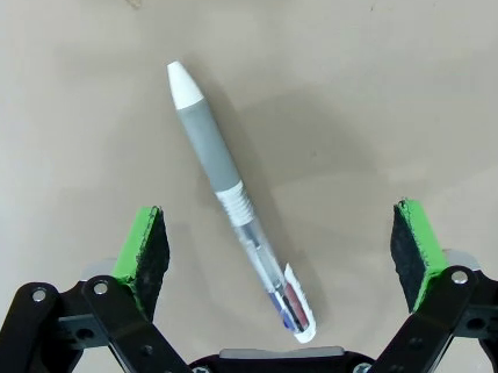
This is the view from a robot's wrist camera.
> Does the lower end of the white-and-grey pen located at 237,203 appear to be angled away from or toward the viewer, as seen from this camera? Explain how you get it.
Ends: lower 310,340; upper 169,63
Axis, upper to lower (right, down, forward): (0.40, 0.82, 0.40)
Result: away
